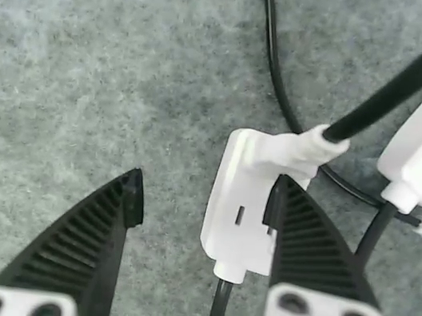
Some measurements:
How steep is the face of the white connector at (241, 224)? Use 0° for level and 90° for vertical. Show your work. Normal (right, down, forward): (0.09, 0.20, -0.98)
Up: (0.09, 0.18, -0.98)
Result: 1°.
